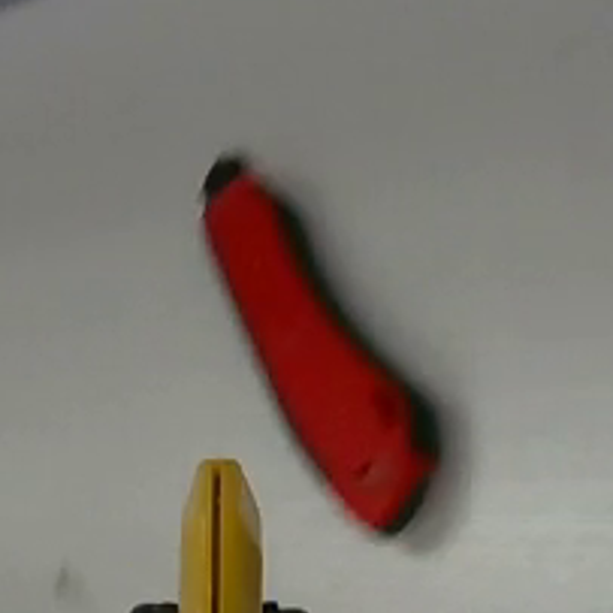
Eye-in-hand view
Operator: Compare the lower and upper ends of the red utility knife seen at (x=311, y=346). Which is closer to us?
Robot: lower
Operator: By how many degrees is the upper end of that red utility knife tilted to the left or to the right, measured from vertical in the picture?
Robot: 31 degrees left
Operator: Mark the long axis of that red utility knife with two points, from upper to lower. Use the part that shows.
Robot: (x=205, y=168) and (x=414, y=521)
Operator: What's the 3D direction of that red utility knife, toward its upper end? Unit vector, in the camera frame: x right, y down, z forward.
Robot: [-0.41, -0.68, 0.61]
